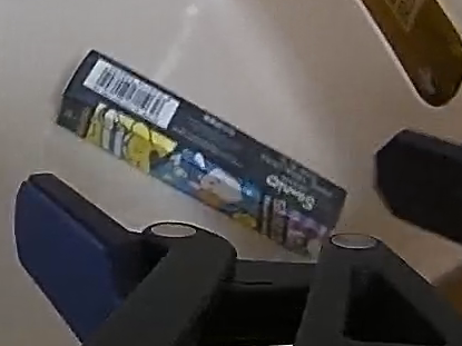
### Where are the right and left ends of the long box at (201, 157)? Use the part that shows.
(332, 232) and (68, 81)

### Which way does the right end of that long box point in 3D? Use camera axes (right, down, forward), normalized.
(0.87, 0.49, 0.08)

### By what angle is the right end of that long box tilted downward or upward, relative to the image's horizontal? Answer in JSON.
{"direction": "down", "degrees": 30}

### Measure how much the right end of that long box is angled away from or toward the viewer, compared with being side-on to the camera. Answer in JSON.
{"direction": "away", "degrees": 2}

